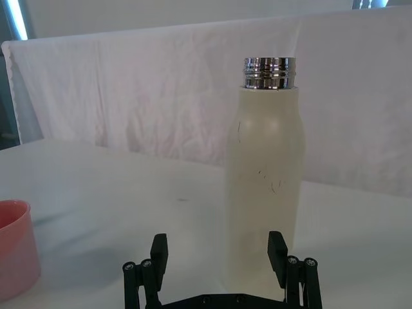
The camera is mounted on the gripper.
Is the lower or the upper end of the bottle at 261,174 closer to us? upper
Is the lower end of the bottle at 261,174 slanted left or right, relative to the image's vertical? left
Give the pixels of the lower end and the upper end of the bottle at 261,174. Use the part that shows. 244,295 and 277,57
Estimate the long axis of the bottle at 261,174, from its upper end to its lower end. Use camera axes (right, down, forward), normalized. (-0.07, 0.96, 0.27)
